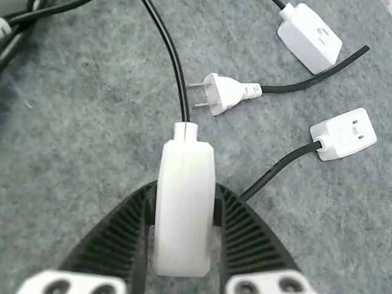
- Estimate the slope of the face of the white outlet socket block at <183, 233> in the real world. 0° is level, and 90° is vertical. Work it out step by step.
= Normal (right, down, forward): x=0.14, y=-0.12, z=-0.98
Up: x=0.45, y=-0.24, z=-0.86
Result: 20°.
